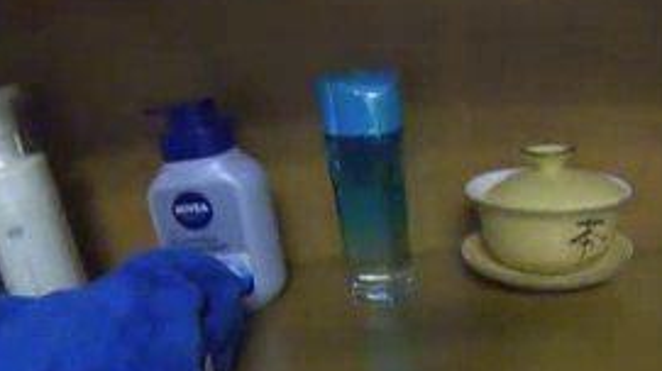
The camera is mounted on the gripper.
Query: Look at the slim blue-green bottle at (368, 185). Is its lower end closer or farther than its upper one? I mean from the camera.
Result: farther
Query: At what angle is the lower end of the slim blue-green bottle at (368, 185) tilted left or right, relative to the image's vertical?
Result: right by 7°
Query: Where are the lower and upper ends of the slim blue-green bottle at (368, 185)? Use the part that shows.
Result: (384, 302) and (354, 71)
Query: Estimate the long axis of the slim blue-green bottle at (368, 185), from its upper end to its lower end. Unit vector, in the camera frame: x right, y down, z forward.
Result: [0.15, 0.92, 0.37]
